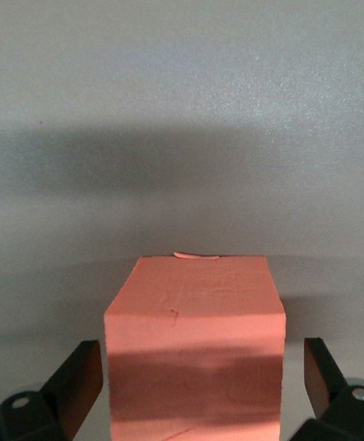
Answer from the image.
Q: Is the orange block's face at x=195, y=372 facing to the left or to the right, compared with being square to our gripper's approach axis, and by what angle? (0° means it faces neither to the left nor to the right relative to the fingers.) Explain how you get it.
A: Normal (right, down, forward): [-0.10, 0.18, -0.98]
Fingers: [0.12, -0.11, 0.99]
Result: 1 degree right.
